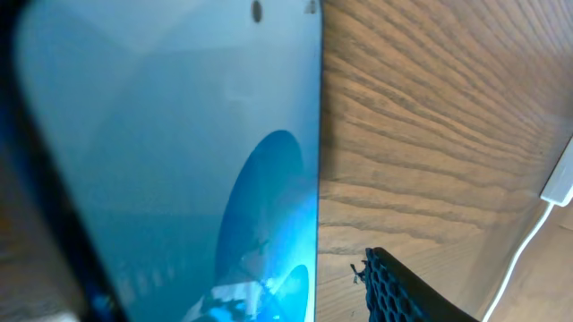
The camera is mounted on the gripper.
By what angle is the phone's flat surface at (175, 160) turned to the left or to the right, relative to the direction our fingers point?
to the right by 36°
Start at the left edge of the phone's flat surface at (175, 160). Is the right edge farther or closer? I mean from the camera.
farther
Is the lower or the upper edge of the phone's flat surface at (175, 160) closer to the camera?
the upper edge
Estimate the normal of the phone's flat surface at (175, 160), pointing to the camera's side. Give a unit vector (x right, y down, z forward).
[0.58, 0.31, -0.76]
